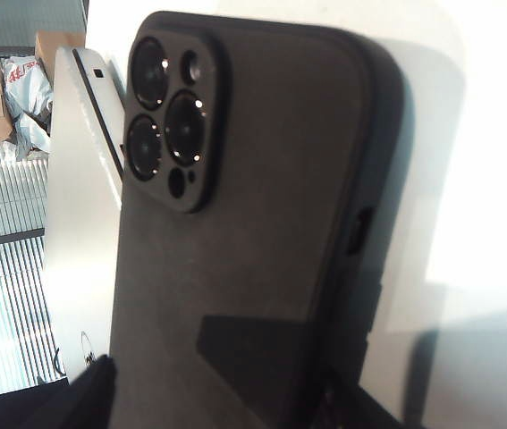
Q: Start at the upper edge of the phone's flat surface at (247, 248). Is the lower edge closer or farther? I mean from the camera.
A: farther
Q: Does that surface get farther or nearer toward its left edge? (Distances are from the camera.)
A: farther
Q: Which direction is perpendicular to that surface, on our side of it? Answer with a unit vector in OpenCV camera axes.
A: (-0.73, 0.14, -0.67)
